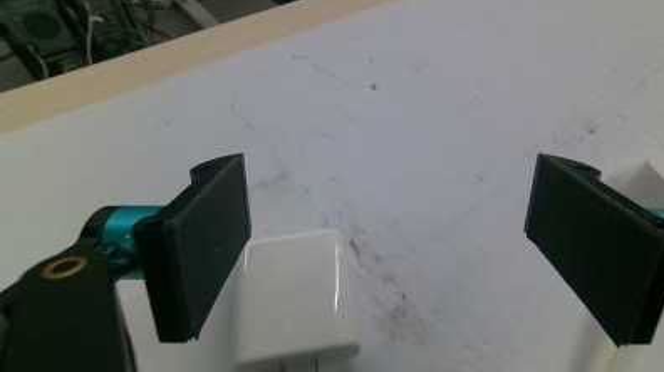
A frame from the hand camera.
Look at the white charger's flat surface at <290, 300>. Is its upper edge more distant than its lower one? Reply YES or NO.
YES
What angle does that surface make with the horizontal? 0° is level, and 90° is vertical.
2 degrees.
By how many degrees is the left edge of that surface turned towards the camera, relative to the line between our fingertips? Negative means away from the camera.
2
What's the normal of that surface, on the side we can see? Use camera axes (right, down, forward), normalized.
[-0.01, -0.61, -0.80]
